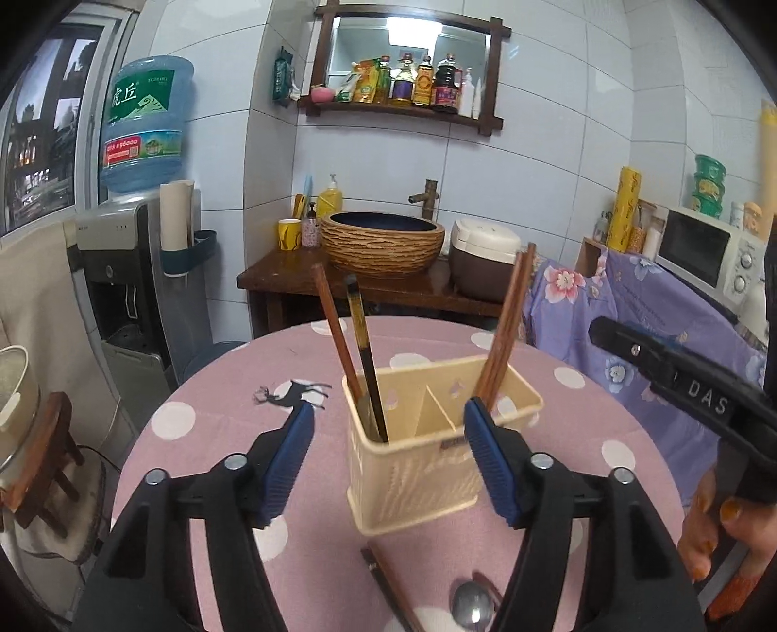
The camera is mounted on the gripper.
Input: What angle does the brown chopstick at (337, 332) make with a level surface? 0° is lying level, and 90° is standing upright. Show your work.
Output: Ends: upper (316, 263); lower (360, 401)
Axis, lower to upper (right, down, forward): (-0.24, -0.93, -0.27)
Up: (0.11, -0.88, -0.46)
Result: 67°.
